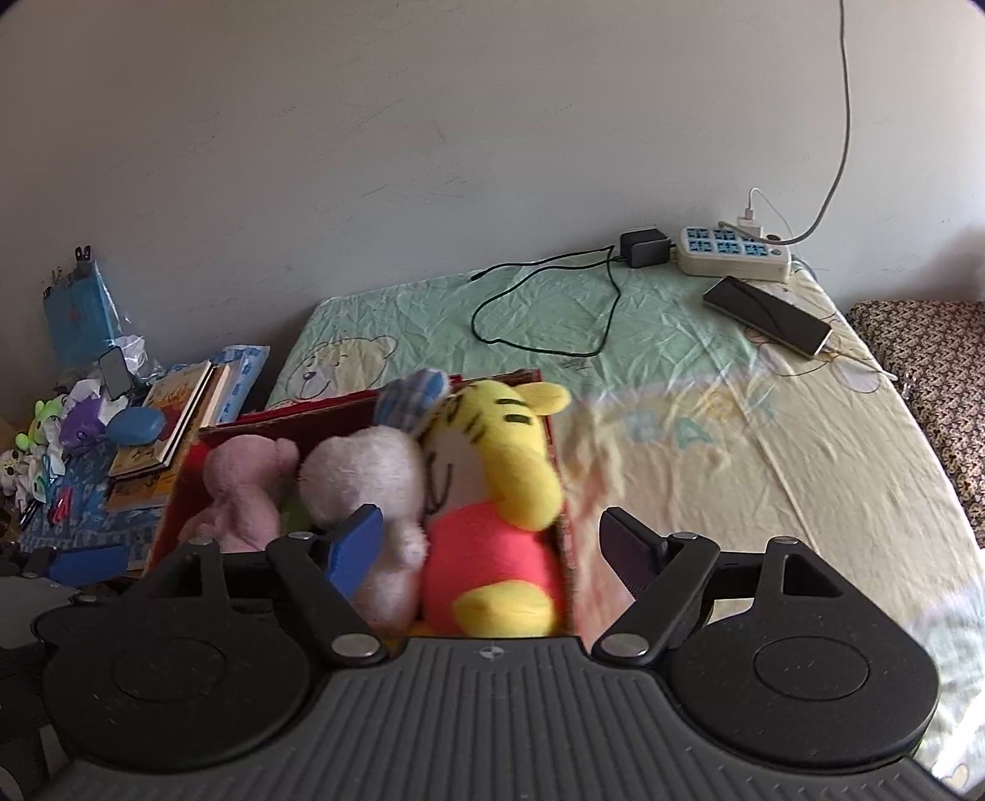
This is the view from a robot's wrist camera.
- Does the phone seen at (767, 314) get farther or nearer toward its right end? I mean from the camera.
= nearer
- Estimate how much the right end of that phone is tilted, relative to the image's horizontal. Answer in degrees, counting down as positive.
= 27
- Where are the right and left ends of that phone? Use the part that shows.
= (825, 346) and (707, 284)
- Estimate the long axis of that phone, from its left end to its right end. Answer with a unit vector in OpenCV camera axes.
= (0.59, 0.49, -0.64)
